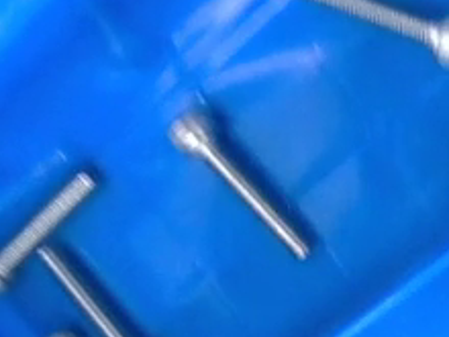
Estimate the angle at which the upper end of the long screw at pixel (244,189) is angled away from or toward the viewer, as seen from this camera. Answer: 7 degrees away from the viewer
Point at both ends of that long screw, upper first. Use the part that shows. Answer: (177,118) and (307,256)
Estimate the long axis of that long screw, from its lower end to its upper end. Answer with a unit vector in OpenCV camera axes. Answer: [-0.66, -0.73, 0.16]
